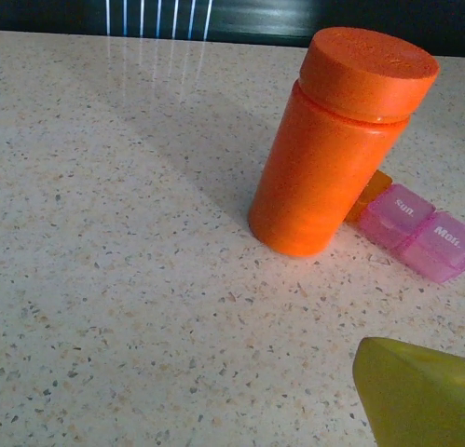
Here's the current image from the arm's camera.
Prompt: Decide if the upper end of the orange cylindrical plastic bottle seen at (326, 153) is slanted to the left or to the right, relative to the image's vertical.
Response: right

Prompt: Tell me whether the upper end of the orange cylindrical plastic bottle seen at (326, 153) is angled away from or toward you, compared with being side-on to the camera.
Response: toward

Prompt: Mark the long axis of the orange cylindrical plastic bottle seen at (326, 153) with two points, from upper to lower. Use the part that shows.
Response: (384, 35) and (278, 251)

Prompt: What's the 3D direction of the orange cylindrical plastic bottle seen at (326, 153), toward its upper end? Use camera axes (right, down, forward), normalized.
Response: [0.22, -0.68, -0.70]

